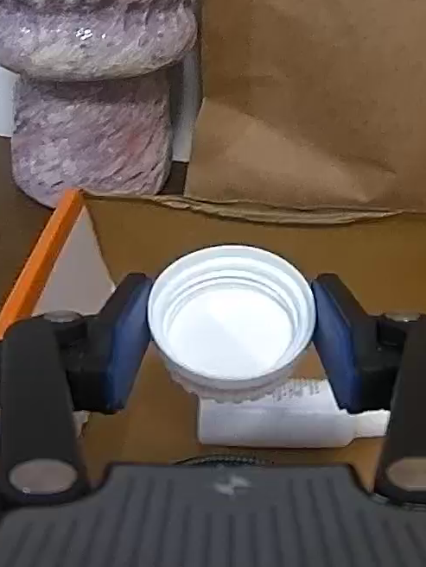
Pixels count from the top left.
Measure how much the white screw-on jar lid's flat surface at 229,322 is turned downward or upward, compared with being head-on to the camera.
upward by 21°
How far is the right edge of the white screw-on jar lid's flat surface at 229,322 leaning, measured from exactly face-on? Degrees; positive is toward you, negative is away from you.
1
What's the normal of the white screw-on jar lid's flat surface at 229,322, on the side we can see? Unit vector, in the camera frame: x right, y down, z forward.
x=-0.03, y=-0.41, z=-0.91
